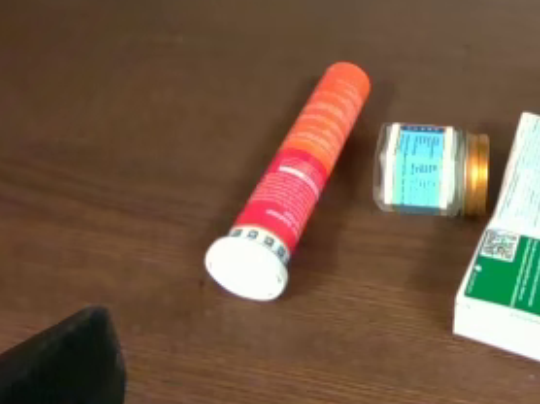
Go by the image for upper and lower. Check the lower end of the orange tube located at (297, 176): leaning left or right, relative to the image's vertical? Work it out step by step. Ends: lower (233, 293); upper (357, 67)
Result: Left
